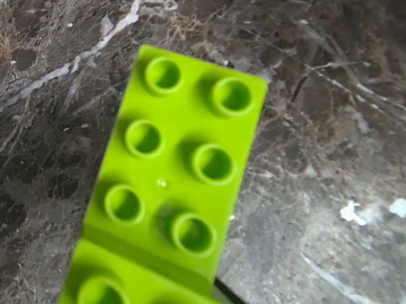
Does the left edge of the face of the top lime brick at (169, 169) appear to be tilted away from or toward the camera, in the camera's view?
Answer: Toward the camera.
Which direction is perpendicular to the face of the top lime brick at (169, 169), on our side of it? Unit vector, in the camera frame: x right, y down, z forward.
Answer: (0.29, -0.15, -0.95)
